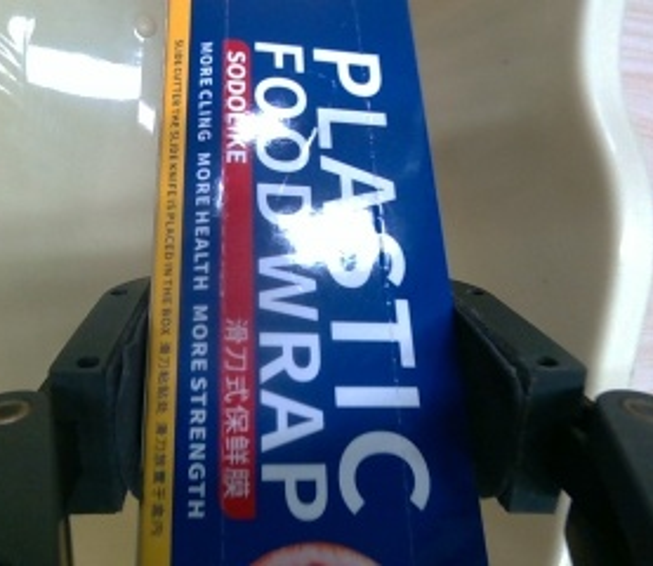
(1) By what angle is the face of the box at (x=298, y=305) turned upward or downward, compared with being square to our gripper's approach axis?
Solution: Up by 35°.
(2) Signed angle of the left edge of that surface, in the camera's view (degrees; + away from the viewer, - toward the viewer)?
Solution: -12
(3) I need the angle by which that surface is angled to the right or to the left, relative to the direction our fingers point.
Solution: Right by 7°.
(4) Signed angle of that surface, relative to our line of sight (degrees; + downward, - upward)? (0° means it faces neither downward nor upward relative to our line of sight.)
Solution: -15
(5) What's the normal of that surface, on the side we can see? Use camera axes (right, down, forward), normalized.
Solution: (0.25, -0.30, -0.92)
